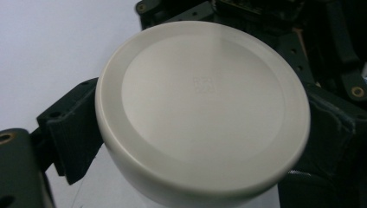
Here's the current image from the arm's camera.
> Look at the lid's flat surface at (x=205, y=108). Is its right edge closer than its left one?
No.
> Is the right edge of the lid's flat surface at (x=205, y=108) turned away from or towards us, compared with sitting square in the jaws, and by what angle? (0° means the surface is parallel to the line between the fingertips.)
Away by 5 deg.
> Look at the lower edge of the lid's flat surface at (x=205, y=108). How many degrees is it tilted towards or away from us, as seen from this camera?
Towards by 29 deg.
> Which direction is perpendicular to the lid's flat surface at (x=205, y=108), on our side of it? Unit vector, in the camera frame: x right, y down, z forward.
[0.08, -0.50, -0.86]
